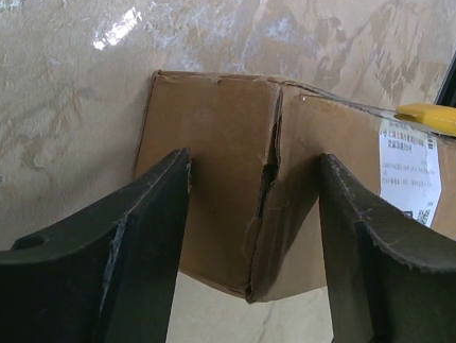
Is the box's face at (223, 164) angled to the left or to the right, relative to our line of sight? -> To the left.
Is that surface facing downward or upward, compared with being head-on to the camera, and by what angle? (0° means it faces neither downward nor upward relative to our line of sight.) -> 3° upward.
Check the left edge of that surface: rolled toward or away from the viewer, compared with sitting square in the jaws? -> Away from the viewer.
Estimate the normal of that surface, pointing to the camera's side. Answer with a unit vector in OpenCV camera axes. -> x=-0.68, y=-0.03, z=-0.74
